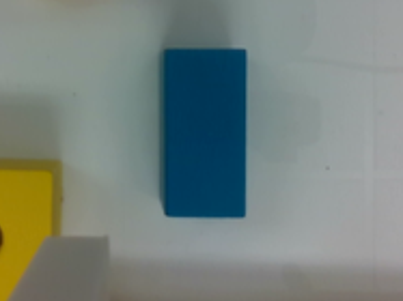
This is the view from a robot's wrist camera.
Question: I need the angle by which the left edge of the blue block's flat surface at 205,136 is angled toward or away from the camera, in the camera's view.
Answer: 5 degrees toward the camera

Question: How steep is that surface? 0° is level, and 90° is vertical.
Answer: 1 degree

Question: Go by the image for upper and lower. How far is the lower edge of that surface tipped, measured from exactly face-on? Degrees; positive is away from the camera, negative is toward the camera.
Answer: 7

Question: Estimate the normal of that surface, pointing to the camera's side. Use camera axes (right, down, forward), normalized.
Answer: (0.08, 0.14, -0.99)

